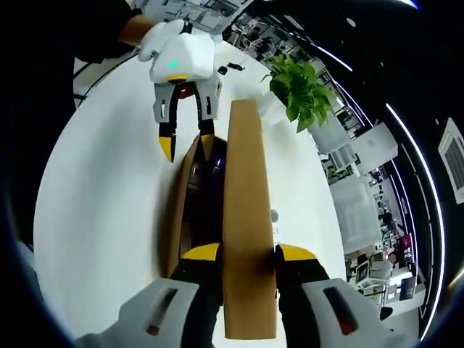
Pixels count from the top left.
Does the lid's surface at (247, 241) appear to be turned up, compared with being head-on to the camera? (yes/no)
yes

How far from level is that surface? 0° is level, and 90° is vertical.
39 degrees

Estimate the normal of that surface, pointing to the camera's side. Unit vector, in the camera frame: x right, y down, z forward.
x=-0.11, y=-0.57, z=-0.82

